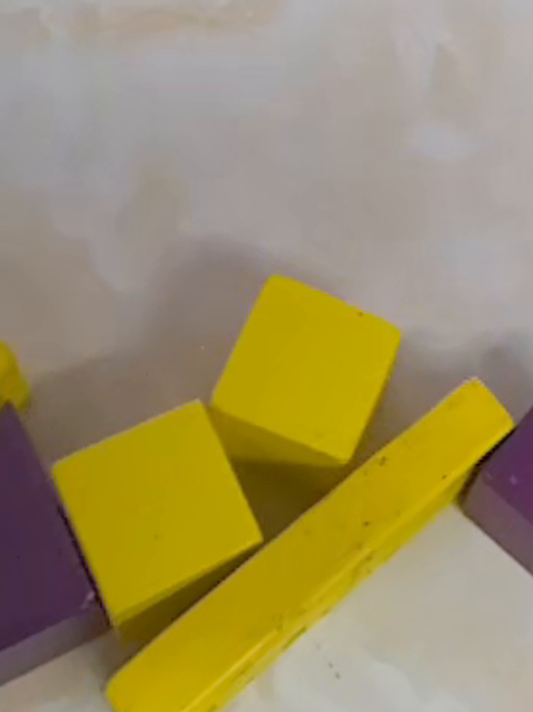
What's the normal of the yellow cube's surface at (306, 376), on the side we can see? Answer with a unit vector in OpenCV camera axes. [0.02, -0.34, -0.94]
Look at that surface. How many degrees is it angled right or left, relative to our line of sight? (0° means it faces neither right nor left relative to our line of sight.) Right by 3 deg.
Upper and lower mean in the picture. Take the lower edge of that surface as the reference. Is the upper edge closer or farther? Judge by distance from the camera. Farther.
